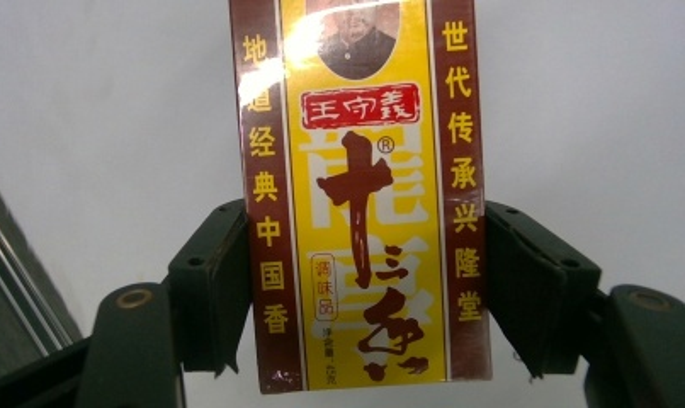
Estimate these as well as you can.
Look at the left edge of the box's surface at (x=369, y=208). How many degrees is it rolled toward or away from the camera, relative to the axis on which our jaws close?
1 degree away from the camera

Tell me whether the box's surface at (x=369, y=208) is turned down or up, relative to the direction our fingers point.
up

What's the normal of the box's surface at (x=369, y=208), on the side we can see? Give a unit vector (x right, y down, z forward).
x=0.03, y=0.01, z=-1.00

